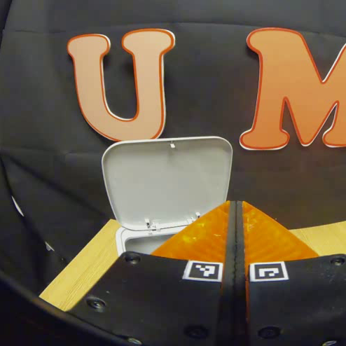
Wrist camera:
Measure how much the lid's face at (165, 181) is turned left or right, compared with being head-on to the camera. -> right by 15°
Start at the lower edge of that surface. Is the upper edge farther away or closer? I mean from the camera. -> closer
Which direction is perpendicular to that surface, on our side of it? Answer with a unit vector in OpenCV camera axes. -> (0.25, 0.52, -0.82)
